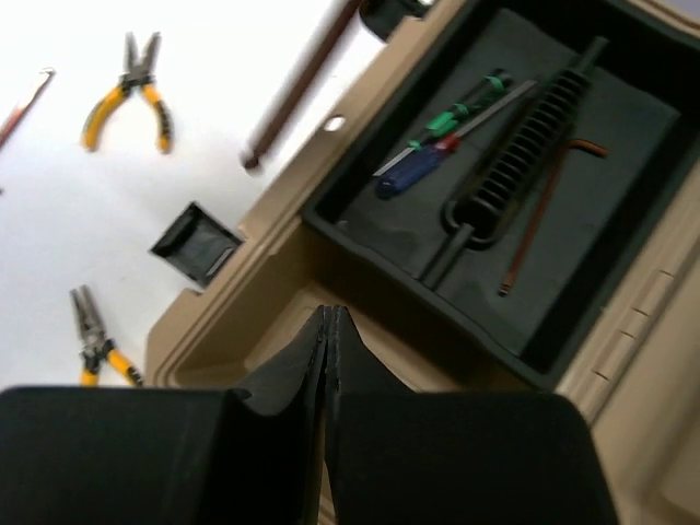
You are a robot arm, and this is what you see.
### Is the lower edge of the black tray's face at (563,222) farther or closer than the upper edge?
Closer.

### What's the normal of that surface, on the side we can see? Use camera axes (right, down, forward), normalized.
x=-0.03, y=-0.19, z=-0.98

